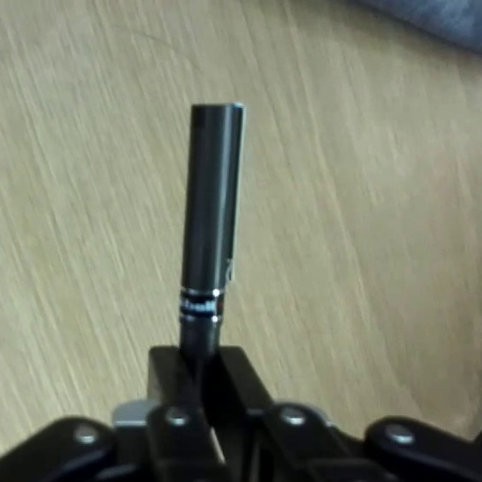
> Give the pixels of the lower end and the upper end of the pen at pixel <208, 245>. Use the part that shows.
<195, 380> and <221, 103>
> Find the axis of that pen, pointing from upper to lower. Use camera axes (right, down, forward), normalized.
x=-0.09, y=0.99, z=0.15
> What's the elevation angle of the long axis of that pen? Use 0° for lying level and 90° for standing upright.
2 degrees
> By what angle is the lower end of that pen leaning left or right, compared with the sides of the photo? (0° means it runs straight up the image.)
5 degrees left
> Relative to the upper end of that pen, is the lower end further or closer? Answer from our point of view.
further
